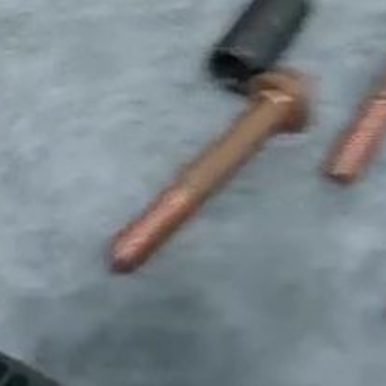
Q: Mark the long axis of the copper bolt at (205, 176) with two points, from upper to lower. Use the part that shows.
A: (303, 77) and (112, 269)
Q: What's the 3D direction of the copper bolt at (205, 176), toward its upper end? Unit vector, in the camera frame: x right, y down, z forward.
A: (0.64, -0.66, 0.41)
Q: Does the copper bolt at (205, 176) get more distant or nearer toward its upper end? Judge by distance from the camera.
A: More distant.
